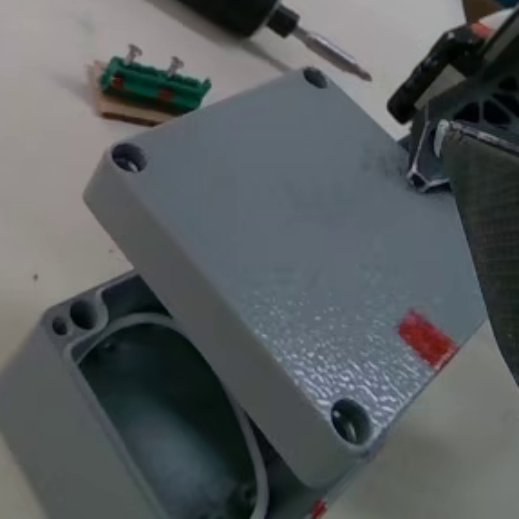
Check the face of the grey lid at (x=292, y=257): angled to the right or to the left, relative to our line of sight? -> right
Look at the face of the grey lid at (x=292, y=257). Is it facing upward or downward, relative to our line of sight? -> up
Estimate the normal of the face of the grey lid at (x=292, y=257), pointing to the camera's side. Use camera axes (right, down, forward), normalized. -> (0.48, -0.53, -0.70)
